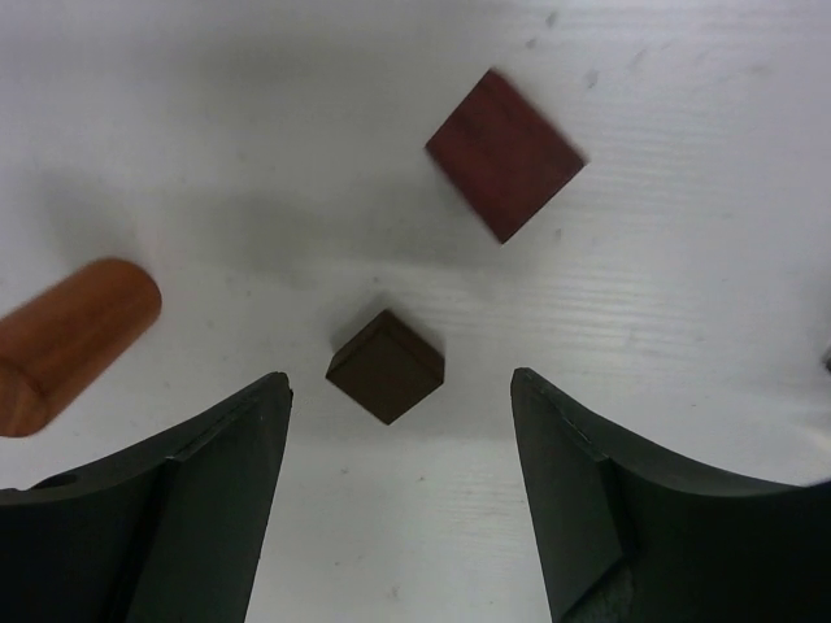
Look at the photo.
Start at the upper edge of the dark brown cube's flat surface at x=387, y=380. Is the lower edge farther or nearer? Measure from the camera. Farther
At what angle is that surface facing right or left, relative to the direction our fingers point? 5° left
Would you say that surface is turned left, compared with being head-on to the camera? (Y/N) Y
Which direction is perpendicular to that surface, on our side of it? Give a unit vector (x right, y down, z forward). [-0.08, 0.49, -0.87]
